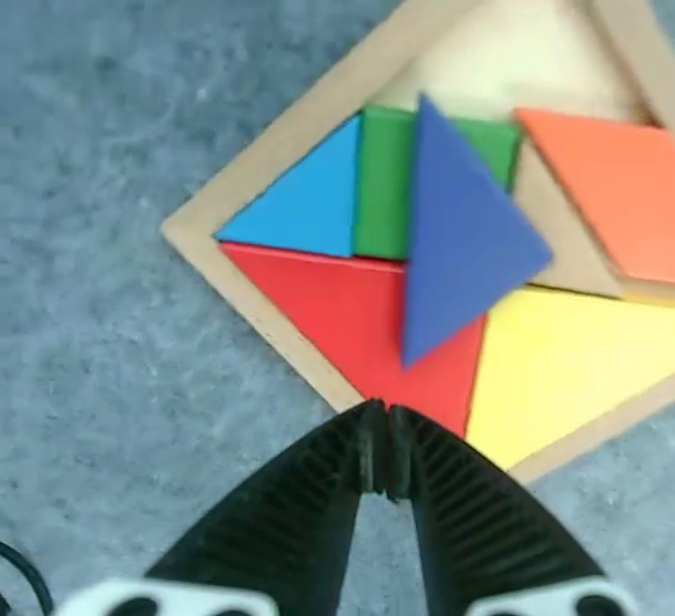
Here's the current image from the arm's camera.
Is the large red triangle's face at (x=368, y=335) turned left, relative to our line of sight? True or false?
true
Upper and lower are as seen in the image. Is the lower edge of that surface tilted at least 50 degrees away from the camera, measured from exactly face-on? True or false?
false
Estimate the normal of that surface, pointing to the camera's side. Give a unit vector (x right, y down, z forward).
x=-0.18, y=0.41, z=-0.89
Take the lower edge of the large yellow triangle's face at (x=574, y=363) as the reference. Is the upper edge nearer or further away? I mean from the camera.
nearer
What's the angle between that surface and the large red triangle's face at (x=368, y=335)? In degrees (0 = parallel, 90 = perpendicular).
2 degrees
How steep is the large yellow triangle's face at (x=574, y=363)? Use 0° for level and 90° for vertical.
0 degrees
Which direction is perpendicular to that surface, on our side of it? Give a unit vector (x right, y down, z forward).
x=-0.15, y=0.40, z=-0.91
